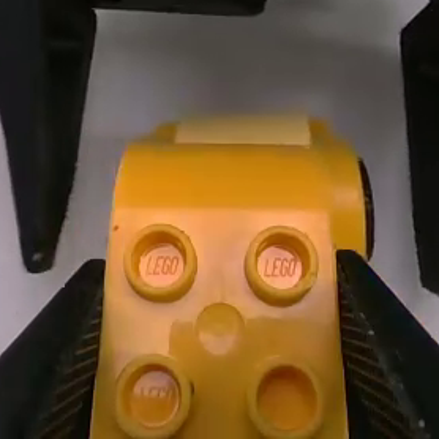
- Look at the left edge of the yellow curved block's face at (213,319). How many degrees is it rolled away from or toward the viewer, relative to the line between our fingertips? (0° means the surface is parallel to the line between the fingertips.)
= Toward by 1 deg.
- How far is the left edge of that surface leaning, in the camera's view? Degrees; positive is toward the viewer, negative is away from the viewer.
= 0
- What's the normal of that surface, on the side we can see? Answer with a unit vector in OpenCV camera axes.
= (0.02, -0.25, -0.97)
